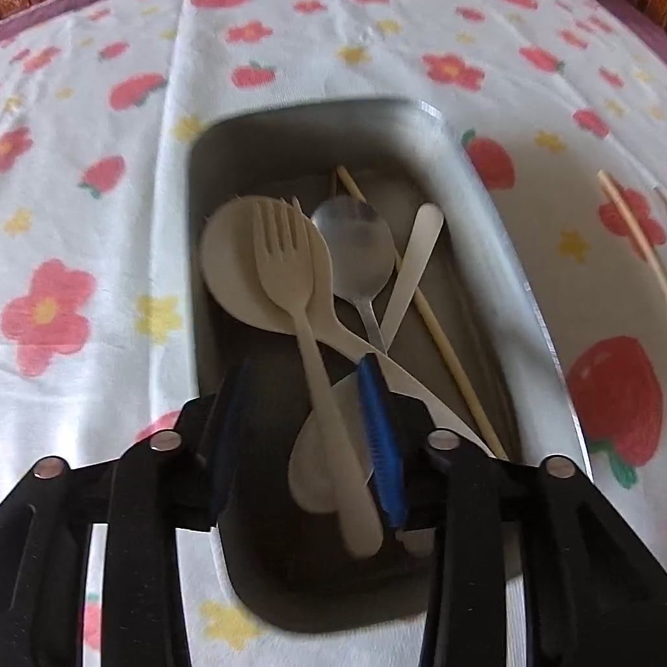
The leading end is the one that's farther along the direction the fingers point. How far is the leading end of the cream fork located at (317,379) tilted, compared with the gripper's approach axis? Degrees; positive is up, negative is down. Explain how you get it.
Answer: Ends: upper (266,199); lower (371,556)
Axis, lower to upper (right, down, forward): [-0.29, -0.92, 0.25]
Fingers: [-0.08, -0.42, 0.90]
Result: 48
